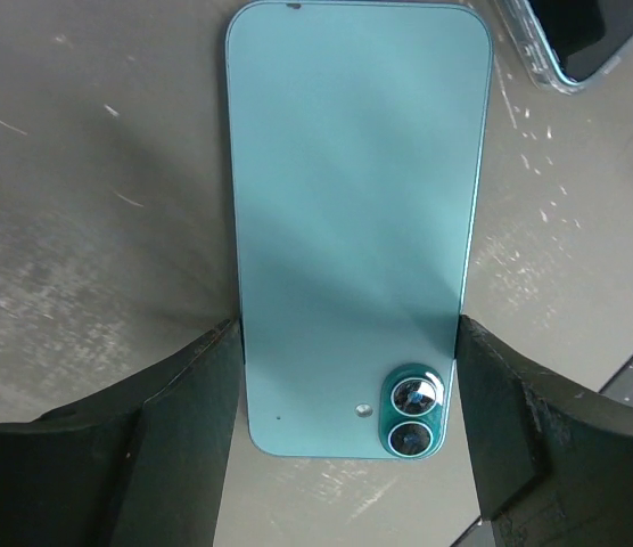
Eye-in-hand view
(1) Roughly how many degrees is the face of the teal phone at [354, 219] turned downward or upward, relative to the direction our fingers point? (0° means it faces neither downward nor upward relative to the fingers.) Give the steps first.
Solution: Normal (right, down, forward): [-0.03, 0.35, -0.94]
Fingers: [0.05, -0.76, 0.64]
Result: 29° up
